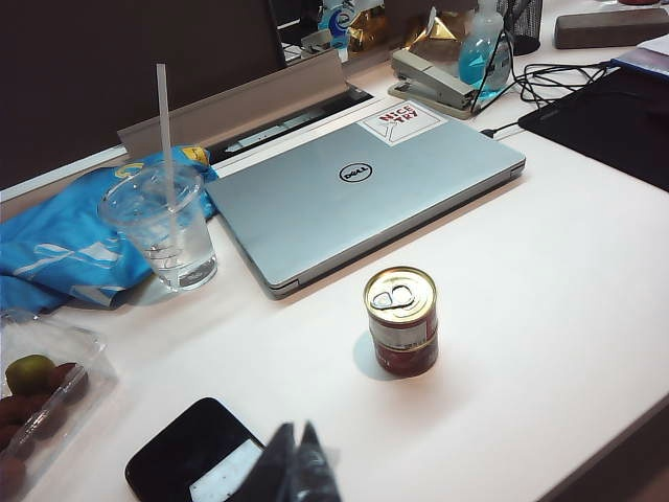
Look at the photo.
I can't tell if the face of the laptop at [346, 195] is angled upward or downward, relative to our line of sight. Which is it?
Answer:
Up
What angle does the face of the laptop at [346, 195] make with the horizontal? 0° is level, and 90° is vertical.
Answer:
0 degrees
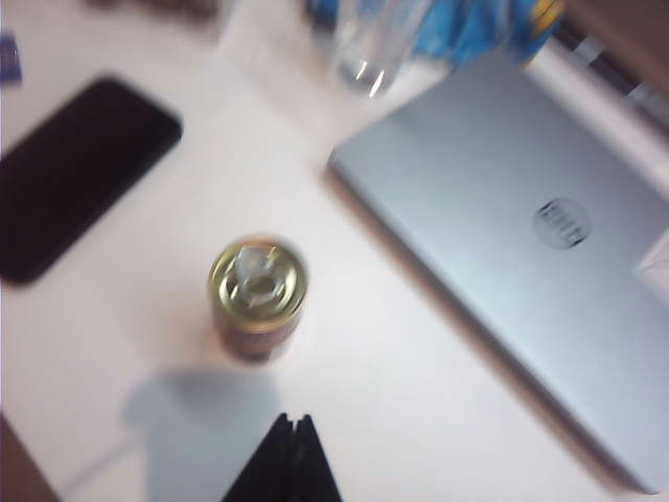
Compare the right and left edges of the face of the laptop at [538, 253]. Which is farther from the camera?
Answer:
Right
